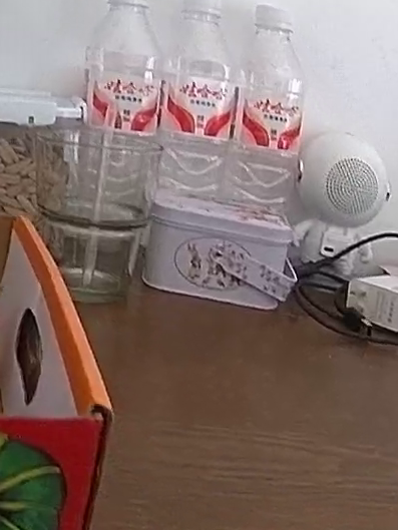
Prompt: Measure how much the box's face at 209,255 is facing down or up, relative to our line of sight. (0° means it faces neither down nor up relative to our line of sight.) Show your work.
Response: Normal (right, down, forward): (0.03, 0.23, -0.97)
Result: 13° down

